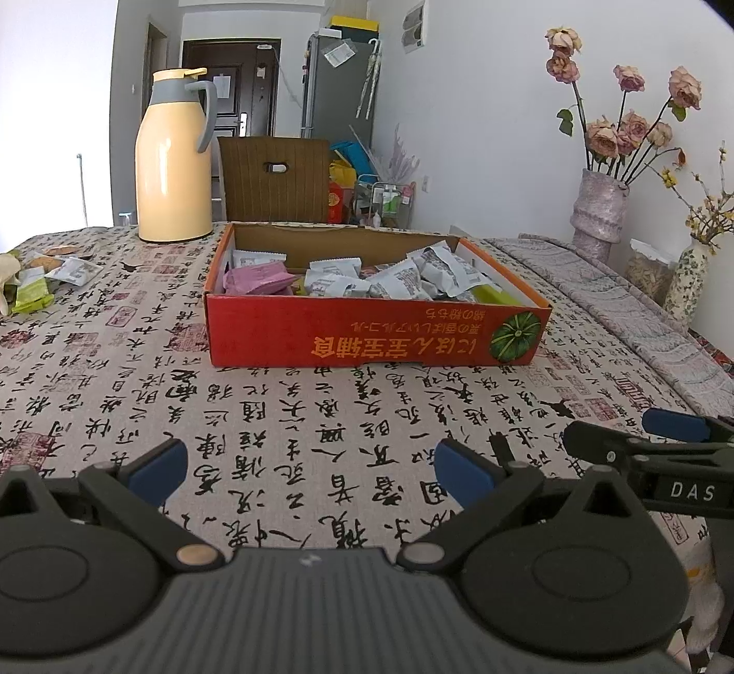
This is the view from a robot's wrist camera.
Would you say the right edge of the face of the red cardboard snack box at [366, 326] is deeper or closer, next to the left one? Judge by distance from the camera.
Deeper.

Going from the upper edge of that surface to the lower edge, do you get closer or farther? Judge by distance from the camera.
Farther.

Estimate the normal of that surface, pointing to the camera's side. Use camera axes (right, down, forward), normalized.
(0.21, 0.56, -0.80)

